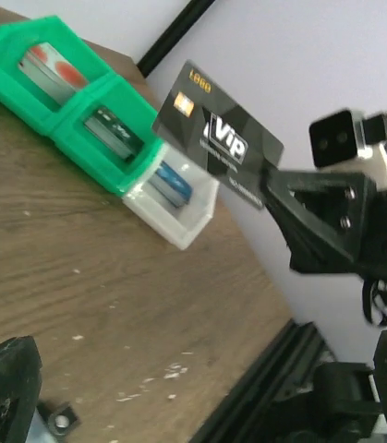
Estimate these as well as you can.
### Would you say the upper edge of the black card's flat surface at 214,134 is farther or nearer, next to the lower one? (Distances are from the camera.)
Farther.

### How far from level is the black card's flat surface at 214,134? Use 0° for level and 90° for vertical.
33 degrees.

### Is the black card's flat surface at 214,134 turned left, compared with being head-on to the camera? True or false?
False.

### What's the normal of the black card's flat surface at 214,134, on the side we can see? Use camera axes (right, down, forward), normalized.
x=0.55, y=-0.09, z=-0.83

